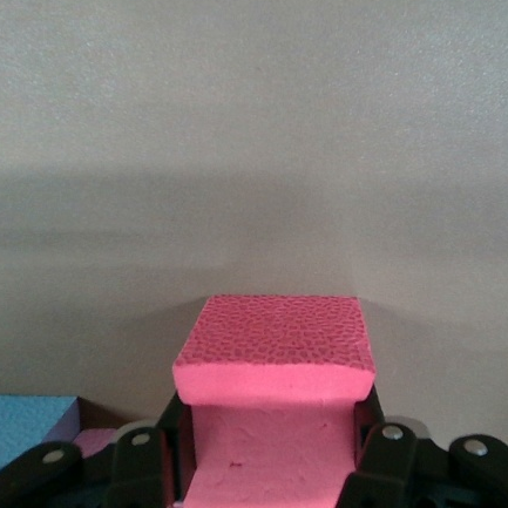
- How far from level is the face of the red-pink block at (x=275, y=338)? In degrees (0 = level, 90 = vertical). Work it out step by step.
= Normal (right, down, forward): x=0.00, y=-0.97, z=-0.25
Up: x=-0.10, y=0.25, z=-0.96
Result: 89 degrees
